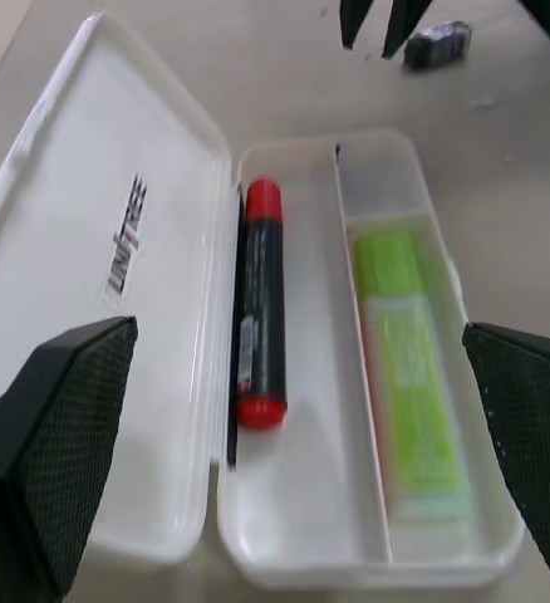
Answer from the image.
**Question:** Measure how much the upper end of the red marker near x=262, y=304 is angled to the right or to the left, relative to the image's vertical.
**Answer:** Right by 1°

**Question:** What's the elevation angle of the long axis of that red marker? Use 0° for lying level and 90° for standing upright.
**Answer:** 0°

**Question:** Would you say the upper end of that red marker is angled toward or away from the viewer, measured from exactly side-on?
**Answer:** Away

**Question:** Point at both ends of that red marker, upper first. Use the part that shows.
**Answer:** x=265, y=179 and x=259, y=429

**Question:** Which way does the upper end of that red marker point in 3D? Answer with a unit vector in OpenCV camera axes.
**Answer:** x=0.00, y=-0.79, z=0.62

